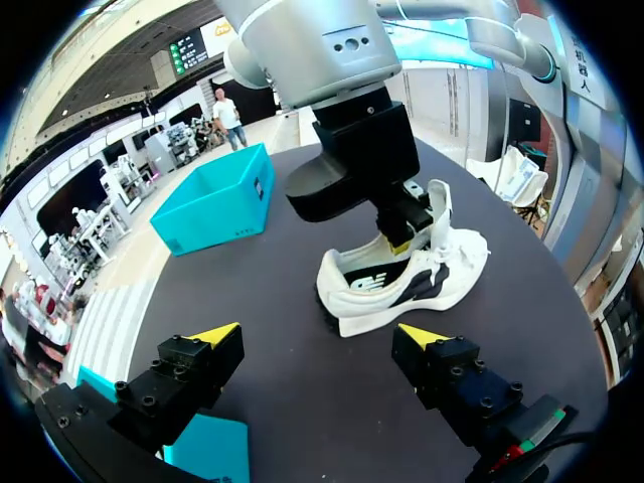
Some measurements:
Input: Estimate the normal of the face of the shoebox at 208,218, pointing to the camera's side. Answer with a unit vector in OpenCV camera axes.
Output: x=0.12, y=0.66, z=-0.74
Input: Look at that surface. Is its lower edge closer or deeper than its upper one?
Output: deeper
